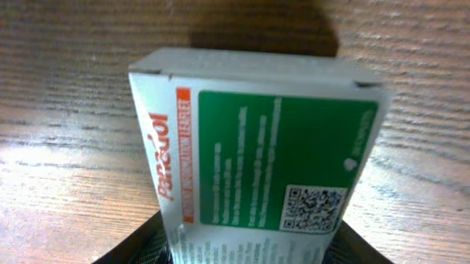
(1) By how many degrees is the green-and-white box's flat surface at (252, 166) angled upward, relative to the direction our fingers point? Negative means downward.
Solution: -3
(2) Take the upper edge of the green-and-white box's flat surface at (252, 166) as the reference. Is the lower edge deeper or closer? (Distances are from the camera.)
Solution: Deeper
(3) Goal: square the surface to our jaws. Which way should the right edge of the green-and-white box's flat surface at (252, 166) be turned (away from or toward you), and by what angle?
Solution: Turn it 4 deg away from me
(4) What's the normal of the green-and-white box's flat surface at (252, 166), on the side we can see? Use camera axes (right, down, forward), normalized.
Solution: [-0.07, 0.46, -0.88]
